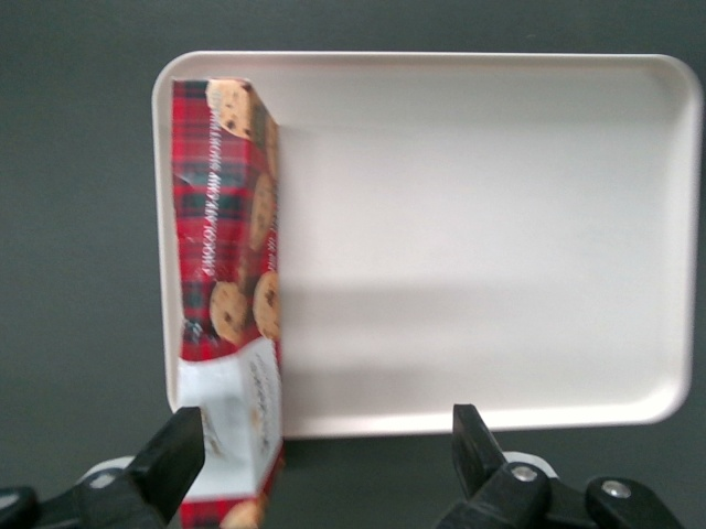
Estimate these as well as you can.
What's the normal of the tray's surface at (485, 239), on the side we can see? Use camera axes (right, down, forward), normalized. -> (0.03, 0.07, -1.00)
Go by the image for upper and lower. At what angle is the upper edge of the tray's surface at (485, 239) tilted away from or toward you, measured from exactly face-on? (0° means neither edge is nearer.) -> Toward by 1 degree
